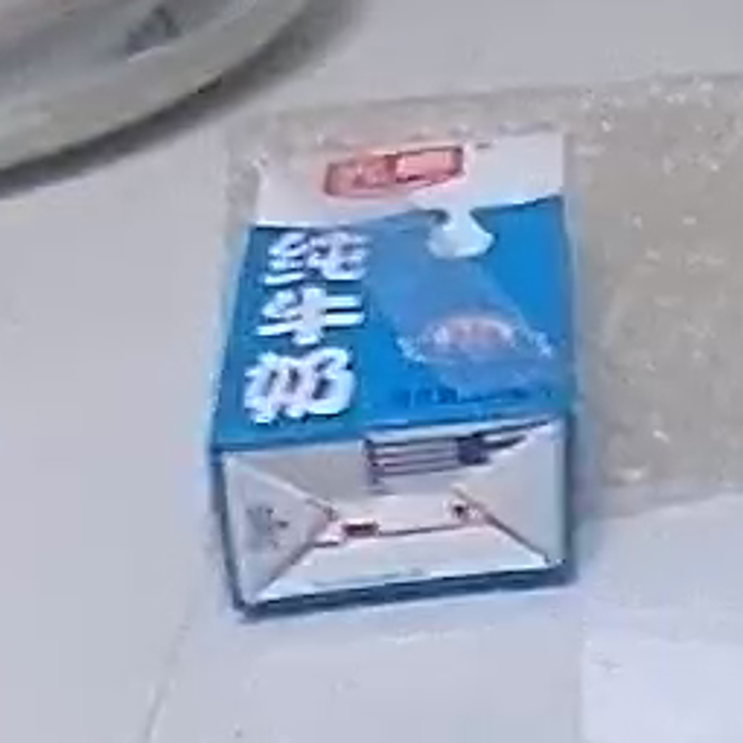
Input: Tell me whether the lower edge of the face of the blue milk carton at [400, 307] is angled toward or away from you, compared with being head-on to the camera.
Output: Toward
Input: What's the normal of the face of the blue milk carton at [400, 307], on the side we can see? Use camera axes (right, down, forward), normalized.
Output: [-0.09, -0.82, -0.57]
